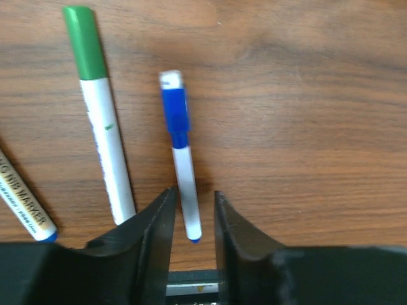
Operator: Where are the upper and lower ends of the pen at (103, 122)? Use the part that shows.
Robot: (78, 6) and (125, 222)
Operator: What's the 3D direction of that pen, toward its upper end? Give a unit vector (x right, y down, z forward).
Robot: x=-0.05, y=-0.92, z=-0.40
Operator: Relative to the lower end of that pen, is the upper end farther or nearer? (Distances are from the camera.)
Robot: nearer
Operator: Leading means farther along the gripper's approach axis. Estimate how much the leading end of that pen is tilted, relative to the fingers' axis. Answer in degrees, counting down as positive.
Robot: -66
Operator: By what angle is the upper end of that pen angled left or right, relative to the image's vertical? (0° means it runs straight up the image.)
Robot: 12° left
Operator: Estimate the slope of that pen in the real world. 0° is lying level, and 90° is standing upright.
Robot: 1°
